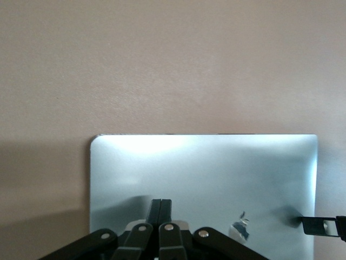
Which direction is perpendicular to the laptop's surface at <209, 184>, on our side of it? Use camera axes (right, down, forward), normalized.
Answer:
[0.44, 0.03, -0.90]
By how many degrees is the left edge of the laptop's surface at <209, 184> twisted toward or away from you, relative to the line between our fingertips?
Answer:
27 degrees toward.
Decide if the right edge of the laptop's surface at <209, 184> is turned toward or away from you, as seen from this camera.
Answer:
Away.
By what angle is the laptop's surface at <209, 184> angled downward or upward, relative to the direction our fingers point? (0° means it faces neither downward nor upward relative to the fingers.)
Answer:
2 degrees up.
